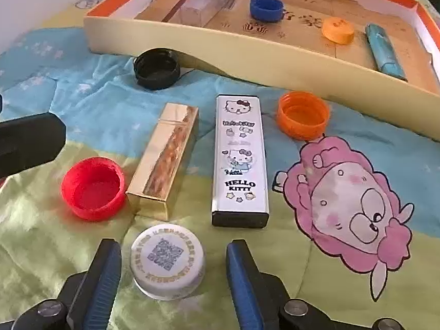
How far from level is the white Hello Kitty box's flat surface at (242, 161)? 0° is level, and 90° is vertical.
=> 2°
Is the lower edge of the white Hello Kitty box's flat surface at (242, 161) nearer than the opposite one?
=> yes
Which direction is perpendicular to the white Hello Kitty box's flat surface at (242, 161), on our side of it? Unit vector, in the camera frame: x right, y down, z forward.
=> (0.03, -0.62, -0.78)
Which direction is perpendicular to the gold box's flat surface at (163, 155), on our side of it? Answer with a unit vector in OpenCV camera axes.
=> (0.05, -0.62, -0.78)
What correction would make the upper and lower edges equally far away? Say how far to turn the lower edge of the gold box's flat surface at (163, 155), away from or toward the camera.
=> turn it away from the camera by 40°
